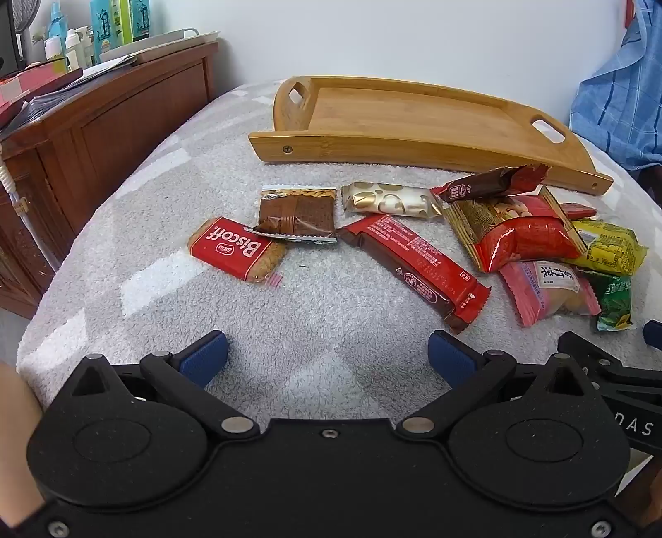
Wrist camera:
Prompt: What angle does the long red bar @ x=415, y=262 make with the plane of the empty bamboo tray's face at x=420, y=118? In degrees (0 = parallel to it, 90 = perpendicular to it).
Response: 4°

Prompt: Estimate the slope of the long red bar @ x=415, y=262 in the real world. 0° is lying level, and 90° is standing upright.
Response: 1°

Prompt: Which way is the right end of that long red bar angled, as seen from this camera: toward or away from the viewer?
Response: Toward the viewer

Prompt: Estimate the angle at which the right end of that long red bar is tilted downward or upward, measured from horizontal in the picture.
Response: 38° downward

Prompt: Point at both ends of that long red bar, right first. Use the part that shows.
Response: x=479, y=313 and x=348, y=212

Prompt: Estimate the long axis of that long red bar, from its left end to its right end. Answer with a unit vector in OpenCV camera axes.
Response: (0.66, 0.59, -0.46)

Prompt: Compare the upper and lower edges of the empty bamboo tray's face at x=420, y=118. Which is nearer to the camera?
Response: The lower edge

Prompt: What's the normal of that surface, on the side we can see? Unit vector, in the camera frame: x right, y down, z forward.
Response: (0.01, -0.68, -0.73)

